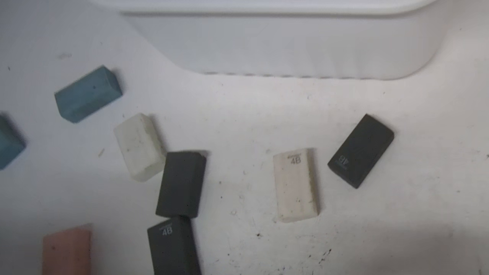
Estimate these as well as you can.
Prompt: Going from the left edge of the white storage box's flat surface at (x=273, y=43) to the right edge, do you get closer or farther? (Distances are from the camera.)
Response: closer

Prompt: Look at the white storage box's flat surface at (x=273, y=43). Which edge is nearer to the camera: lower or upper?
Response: the upper edge

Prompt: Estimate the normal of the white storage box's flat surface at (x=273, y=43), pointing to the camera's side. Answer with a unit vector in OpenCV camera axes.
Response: x=-0.16, y=0.95, z=-0.28

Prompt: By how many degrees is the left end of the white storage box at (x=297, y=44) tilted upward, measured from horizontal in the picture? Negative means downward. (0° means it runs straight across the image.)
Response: 2

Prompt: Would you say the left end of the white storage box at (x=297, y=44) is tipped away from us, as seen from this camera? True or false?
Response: true

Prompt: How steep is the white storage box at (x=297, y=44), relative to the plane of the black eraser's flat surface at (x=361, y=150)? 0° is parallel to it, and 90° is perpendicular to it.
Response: 2 deg

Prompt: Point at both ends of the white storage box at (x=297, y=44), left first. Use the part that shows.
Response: (x=108, y=39) and (x=445, y=48)

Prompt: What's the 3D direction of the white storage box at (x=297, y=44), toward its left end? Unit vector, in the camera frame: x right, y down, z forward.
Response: x=-0.87, y=0.01, z=0.49

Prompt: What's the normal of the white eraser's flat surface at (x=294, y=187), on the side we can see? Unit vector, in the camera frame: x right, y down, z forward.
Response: x=-0.46, y=-0.47, z=-0.75

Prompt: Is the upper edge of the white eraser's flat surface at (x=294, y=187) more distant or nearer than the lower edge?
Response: more distant

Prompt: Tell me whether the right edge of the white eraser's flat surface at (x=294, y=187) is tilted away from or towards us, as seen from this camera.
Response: towards us

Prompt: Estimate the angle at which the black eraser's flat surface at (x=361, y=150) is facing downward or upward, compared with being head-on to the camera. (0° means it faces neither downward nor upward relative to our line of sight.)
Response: 27 deg upward

